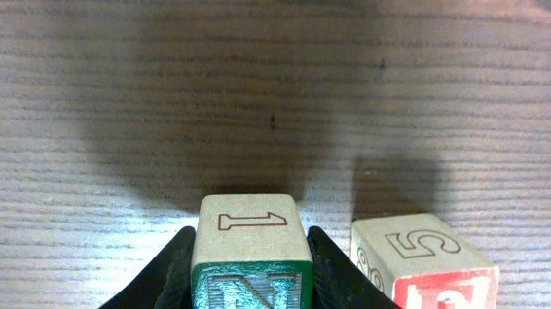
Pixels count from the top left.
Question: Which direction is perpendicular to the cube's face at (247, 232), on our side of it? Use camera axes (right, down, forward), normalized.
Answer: x=0.05, y=-0.90, z=-0.42

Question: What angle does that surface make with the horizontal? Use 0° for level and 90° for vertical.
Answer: 83 degrees.

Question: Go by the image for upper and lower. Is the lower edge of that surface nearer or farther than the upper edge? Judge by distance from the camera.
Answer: Nearer.

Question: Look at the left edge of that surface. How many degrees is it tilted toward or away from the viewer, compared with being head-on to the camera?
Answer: 1 degree toward.

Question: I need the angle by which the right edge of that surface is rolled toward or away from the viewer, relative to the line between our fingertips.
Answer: 0 degrees.

